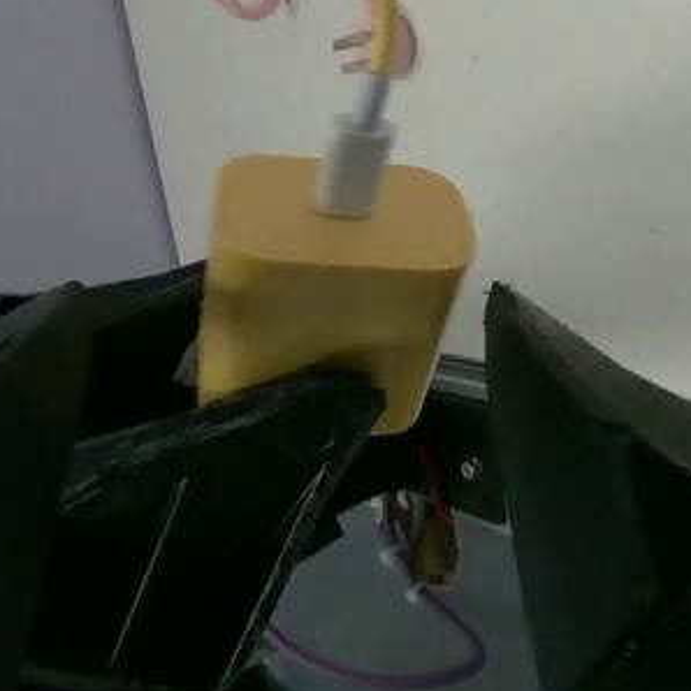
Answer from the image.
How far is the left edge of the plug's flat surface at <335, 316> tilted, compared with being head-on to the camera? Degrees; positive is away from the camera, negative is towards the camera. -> -4
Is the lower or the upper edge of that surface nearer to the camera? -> Upper
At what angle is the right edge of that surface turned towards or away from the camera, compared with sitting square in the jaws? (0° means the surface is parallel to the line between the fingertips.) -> Away by 3°
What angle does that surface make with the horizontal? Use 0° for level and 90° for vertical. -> 58°
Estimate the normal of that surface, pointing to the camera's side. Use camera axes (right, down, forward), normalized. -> [0.06, 0.73, -0.68]
